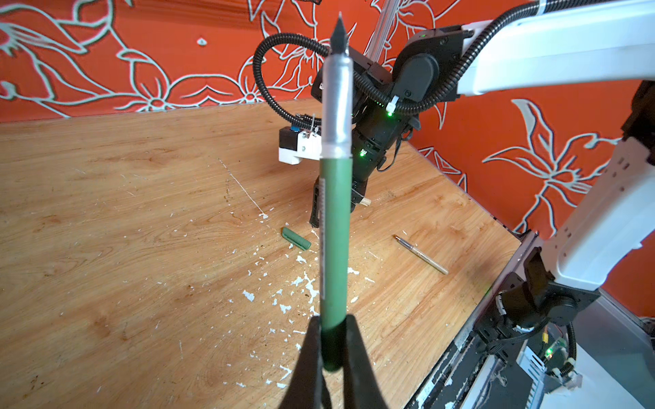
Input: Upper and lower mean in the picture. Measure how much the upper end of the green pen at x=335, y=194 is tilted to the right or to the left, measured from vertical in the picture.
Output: right by 1 degree
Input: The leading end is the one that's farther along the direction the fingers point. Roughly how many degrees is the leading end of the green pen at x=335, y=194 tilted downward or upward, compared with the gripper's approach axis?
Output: up by 72 degrees
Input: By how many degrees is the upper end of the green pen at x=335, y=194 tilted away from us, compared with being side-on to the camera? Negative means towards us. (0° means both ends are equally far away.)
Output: -12
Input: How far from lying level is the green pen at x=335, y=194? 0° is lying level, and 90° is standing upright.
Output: 50 degrees
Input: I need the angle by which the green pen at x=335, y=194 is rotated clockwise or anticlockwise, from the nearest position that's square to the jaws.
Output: clockwise by 1 degree
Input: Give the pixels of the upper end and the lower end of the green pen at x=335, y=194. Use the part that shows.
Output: x=339, y=15 and x=332, y=370
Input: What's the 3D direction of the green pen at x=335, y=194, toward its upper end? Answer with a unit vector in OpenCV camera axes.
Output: [0.01, -0.98, -0.17]
